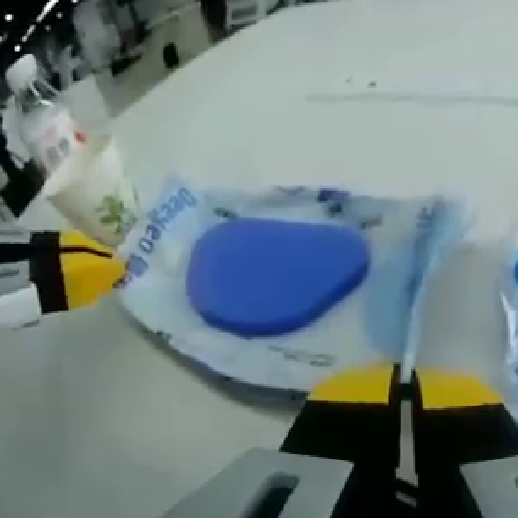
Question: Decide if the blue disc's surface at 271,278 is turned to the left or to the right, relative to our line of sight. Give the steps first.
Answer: Normal (right, down, forward): (-0.45, -0.63, -0.64)
Result: left

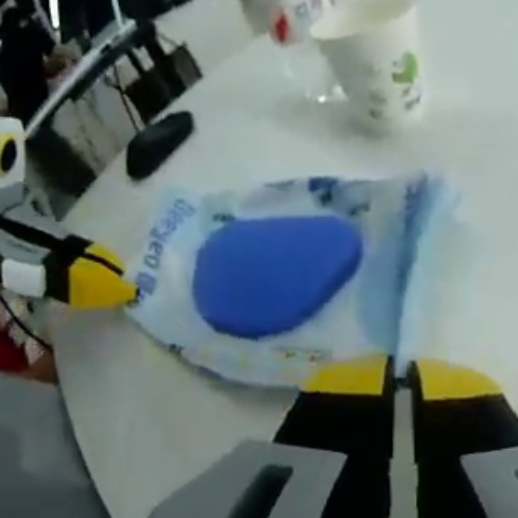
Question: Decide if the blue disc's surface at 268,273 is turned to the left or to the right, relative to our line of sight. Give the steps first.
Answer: Normal (right, down, forward): (-0.52, -0.54, -0.67)
Result: left

